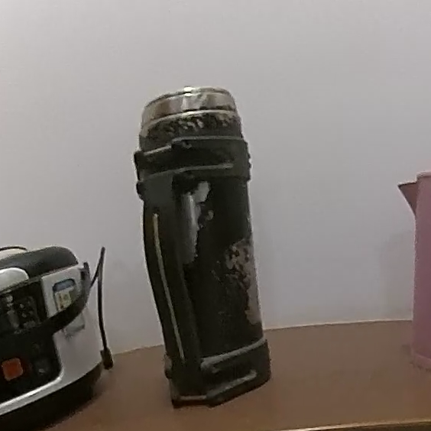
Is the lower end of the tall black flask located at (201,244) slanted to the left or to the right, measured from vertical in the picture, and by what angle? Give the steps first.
Ends: lower (222,403); upper (189,88)
Result: Right by 6°.
